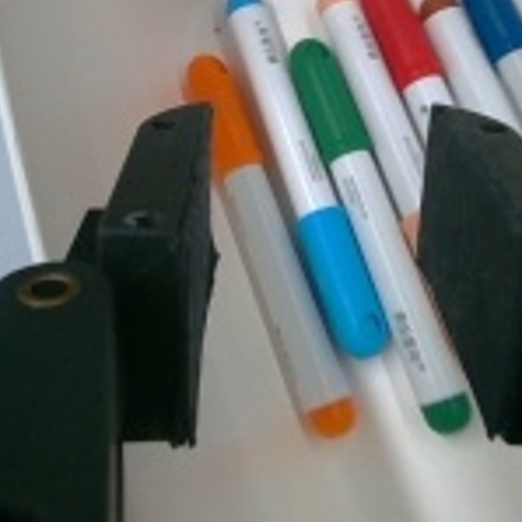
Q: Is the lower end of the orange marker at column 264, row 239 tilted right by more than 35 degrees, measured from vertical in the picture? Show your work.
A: Ends: lower column 329, row 438; upper column 205, row 55
Result: No.
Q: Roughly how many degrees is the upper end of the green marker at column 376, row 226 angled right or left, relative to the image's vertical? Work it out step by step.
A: Ends: upper column 303, row 41; lower column 456, row 430
Result: 21 degrees left.
